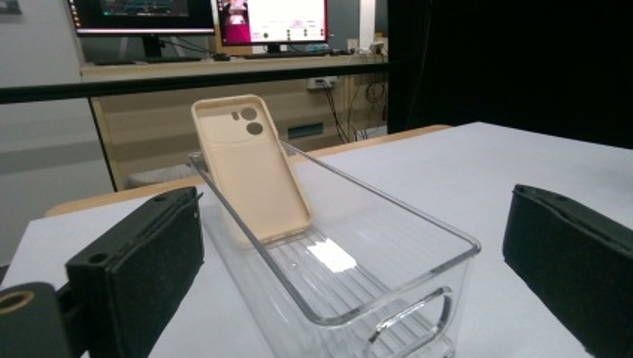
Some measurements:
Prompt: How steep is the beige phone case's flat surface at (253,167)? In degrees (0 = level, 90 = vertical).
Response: 39 degrees

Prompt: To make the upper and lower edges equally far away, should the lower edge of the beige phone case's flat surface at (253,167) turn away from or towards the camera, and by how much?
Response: Turn it 32 degrees away from the camera

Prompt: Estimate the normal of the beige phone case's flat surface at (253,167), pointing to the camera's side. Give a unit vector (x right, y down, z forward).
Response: (0.26, -0.50, -0.83)

